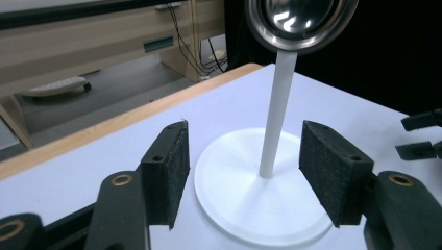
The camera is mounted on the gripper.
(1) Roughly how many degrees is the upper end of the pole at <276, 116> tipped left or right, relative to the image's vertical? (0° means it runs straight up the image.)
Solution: 11 deg right.
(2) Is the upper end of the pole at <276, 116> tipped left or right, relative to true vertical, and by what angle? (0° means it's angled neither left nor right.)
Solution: 3 deg right.
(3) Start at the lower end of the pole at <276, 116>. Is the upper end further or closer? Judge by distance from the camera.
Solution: Closer.
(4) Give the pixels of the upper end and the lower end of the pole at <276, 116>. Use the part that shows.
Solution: <288, 51> and <264, 178>
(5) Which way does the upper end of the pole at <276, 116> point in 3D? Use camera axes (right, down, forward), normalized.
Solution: x=0.01, y=-0.80, z=-0.59
